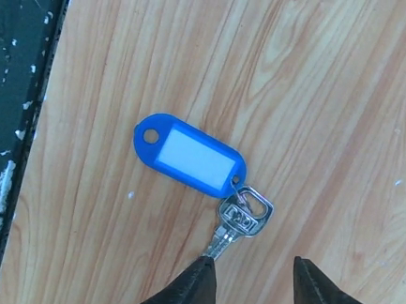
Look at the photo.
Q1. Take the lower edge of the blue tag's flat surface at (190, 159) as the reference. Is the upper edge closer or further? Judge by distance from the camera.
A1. Closer.

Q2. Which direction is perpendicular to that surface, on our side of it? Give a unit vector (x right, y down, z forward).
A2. [0.16, 0.18, -0.97]

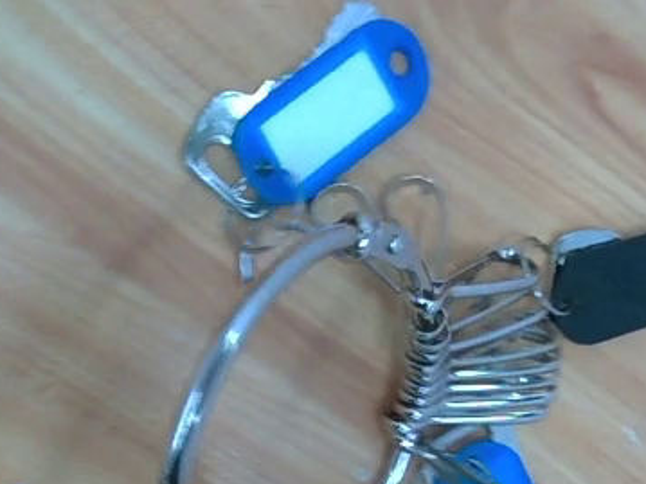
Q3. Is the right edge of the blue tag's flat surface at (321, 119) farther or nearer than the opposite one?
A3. Farther.

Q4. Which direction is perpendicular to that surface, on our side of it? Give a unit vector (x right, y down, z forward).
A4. [0.16, -0.05, -0.99]

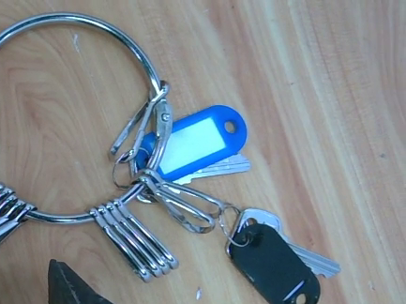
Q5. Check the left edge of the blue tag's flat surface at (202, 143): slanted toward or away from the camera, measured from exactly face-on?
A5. Toward.

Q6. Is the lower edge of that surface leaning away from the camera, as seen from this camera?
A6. Nope.

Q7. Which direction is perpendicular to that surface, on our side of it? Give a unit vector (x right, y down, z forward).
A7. [0.49, -0.19, -0.85]

